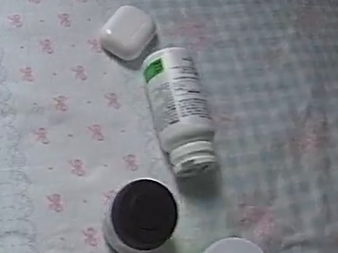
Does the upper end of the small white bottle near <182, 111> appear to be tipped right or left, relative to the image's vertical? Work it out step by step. Ends: upper <163, 48>; lower <197, 174>
Result: Left.
